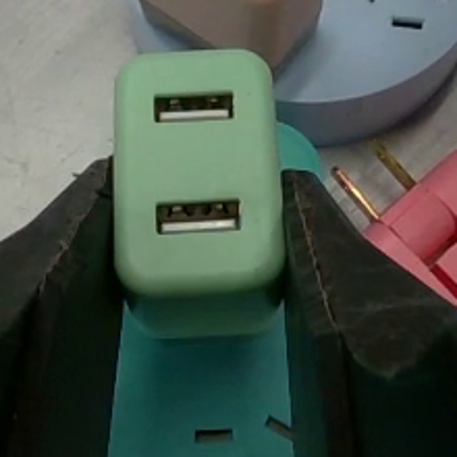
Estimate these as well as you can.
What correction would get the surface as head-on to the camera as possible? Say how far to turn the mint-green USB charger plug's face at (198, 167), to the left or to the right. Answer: turn it right by 2 degrees
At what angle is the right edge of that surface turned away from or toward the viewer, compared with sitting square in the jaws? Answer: away by 1 degree
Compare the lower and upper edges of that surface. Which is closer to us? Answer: lower
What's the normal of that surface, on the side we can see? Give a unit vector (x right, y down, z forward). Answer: (0.00, -0.30, -0.96)
